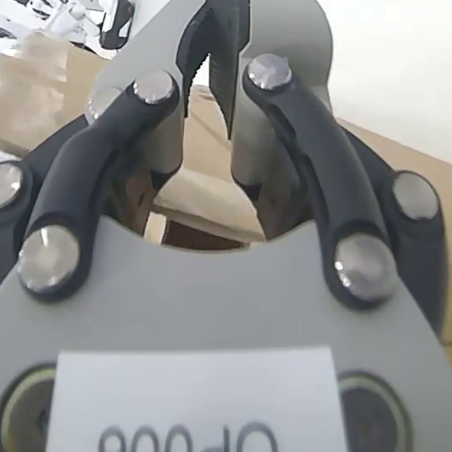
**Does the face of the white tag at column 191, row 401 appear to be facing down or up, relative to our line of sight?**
Up.

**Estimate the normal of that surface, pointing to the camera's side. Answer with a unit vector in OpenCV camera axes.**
(0.03, -0.42, -0.91)

